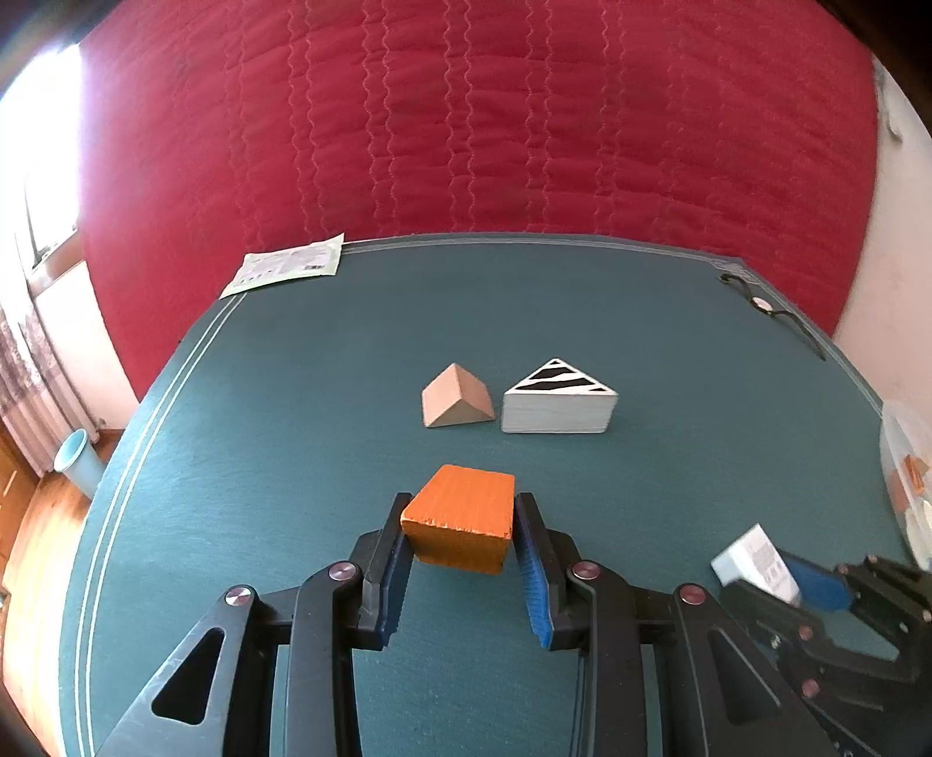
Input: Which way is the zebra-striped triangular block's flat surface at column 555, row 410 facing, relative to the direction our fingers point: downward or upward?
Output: Downward
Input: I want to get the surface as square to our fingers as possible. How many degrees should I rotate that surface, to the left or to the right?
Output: Turn it to the right by 2 degrees
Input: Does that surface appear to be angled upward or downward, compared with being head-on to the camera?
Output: Downward
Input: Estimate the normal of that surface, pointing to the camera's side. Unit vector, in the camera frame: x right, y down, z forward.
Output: (-0.03, 0.61, -0.79)
